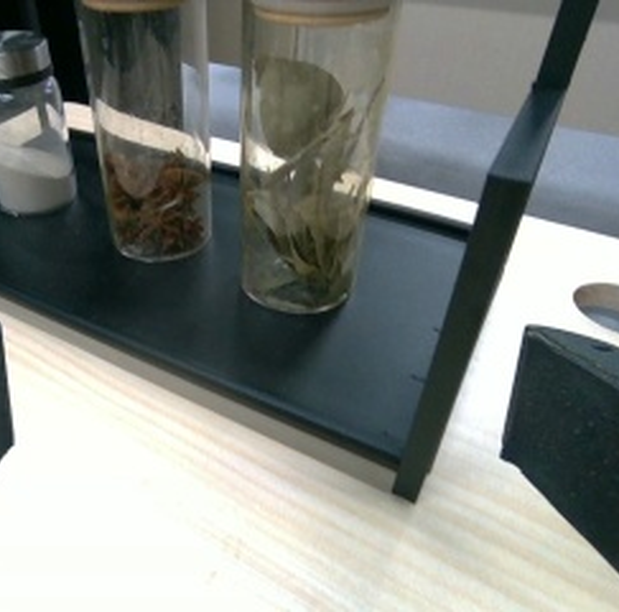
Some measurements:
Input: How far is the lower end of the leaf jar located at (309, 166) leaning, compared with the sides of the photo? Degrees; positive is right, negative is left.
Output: -6
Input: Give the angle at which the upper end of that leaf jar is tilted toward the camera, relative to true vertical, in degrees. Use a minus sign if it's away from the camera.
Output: 0
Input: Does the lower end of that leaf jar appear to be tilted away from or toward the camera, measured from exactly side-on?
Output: Away.
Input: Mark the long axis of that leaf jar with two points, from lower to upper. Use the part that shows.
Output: (294, 312) and (327, 0)
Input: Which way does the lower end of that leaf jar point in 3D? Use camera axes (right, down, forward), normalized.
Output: x=-0.10, y=0.78, z=0.62
